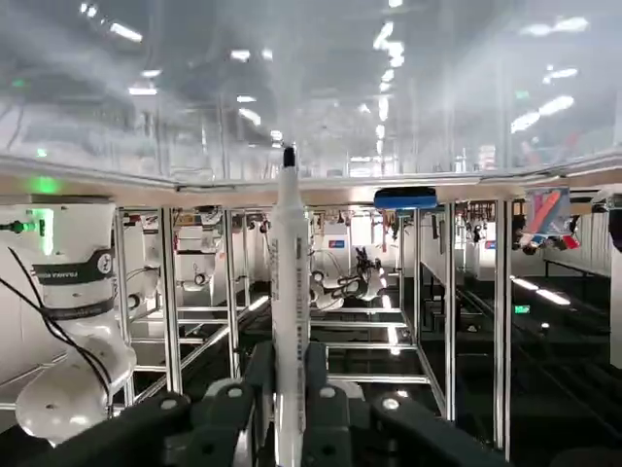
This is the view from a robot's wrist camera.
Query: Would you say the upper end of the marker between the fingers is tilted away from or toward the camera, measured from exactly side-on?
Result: toward
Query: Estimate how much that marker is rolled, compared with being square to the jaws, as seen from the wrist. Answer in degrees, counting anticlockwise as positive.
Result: 0
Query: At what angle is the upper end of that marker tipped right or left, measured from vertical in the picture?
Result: 0 deg
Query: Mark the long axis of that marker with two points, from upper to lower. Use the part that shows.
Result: column 288, row 147 and column 291, row 466
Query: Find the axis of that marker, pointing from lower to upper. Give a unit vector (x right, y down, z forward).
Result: x=0.00, y=-0.99, z=-0.10
